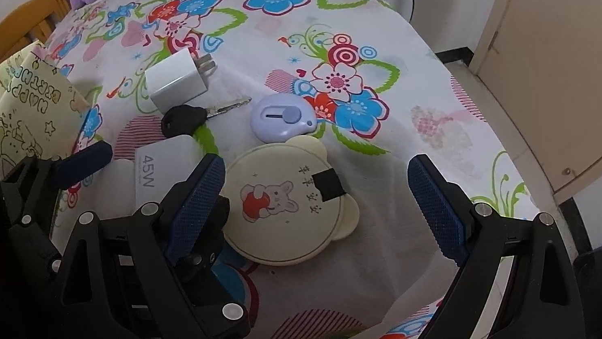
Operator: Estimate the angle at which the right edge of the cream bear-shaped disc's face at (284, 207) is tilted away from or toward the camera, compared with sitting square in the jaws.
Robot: 2 deg toward the camera
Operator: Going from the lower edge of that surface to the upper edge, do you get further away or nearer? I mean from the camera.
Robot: further away
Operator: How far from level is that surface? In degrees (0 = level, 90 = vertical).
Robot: 1 deg
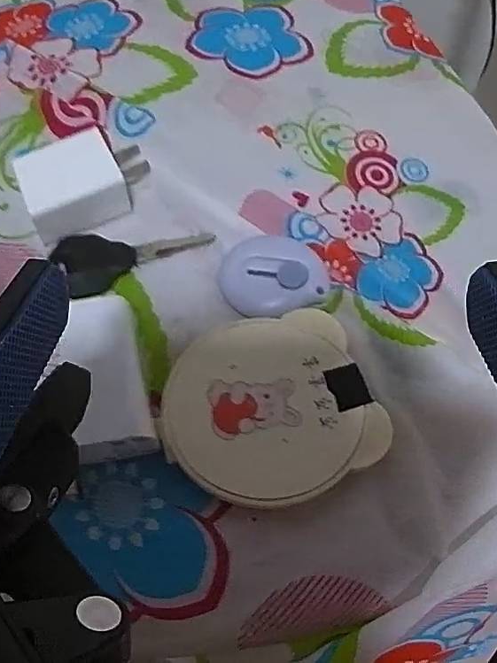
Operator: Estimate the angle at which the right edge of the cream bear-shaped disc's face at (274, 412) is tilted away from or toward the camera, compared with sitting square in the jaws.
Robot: 2 deg away from the camera
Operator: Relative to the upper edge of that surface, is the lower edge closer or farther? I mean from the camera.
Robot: closer
